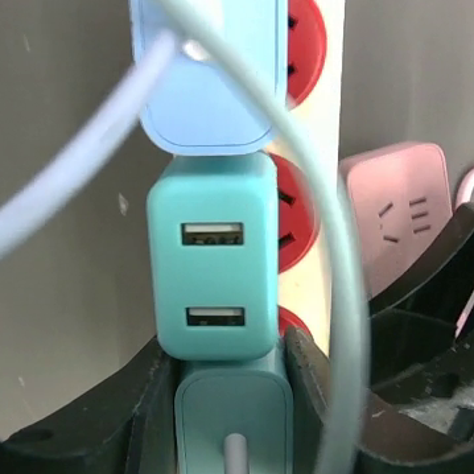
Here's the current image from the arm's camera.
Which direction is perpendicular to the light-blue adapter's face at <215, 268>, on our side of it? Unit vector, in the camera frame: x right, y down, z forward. x=0.02, y=0.21, z=-0.98
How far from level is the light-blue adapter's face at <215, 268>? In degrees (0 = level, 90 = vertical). 34°
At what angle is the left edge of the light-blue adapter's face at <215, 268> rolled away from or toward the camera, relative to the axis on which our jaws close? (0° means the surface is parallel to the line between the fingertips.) 1° toward
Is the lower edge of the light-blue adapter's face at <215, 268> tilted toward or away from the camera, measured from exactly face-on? Away
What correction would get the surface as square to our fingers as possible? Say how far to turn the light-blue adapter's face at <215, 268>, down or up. Turn it 34° down
